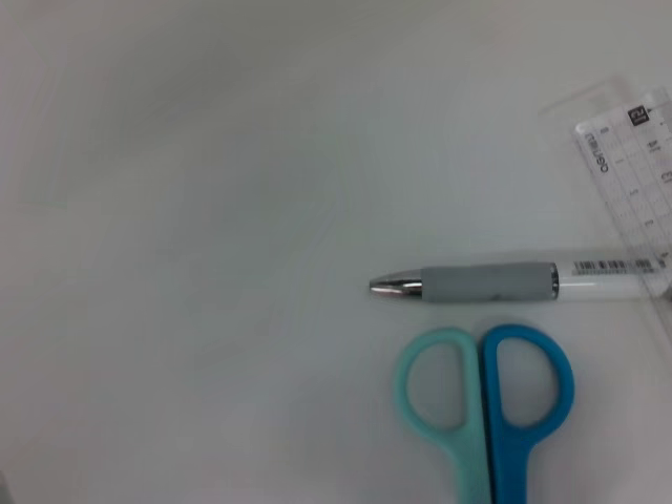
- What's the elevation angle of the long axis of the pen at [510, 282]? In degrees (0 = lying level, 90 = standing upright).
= 3 deg
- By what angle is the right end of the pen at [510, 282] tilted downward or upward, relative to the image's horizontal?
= 1 deg up
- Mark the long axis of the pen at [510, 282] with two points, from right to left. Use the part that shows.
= [670, 280] and [370, 285]
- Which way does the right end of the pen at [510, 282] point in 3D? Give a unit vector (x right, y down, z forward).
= x=0.99, y=-0.03, z=-0.16
